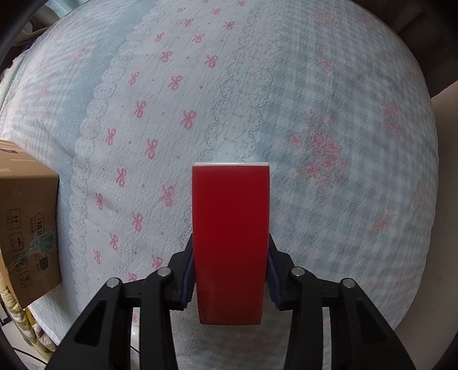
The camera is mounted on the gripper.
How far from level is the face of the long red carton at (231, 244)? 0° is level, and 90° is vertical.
2°
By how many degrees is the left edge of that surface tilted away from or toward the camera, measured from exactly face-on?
3° away
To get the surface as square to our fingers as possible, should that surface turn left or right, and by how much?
turn it 4° right
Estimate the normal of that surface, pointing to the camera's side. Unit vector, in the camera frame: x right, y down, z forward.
[-0.06, -0.04, -1.00]
